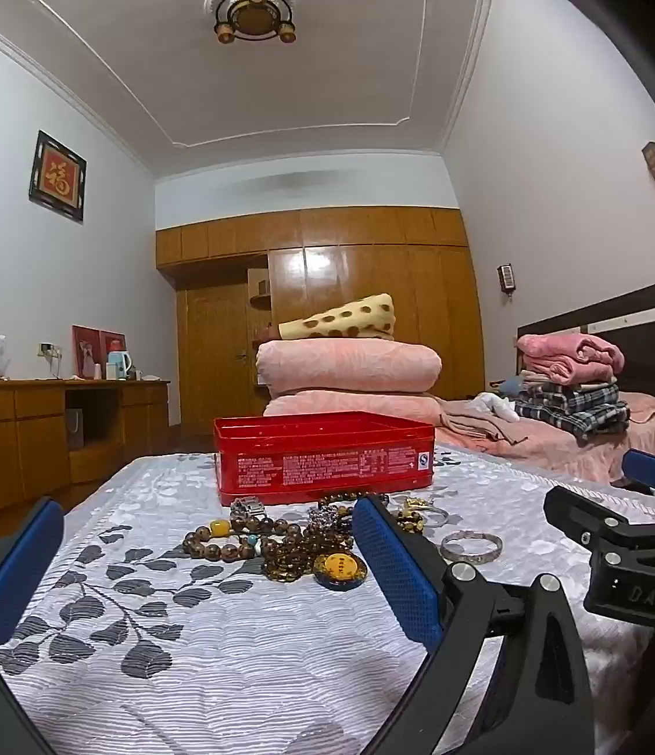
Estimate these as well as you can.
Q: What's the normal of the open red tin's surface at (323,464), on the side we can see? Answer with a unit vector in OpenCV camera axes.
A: [0.33, -0.04, -0.94]
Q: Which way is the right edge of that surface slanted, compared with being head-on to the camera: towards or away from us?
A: away from us
